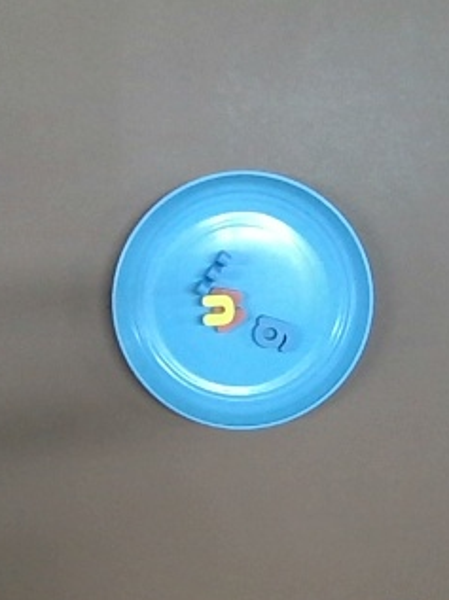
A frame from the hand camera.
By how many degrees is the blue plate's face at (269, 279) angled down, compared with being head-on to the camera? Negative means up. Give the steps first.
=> Normal (right, down, forward): (0.04, 0.12, -0.99)
Result: 5
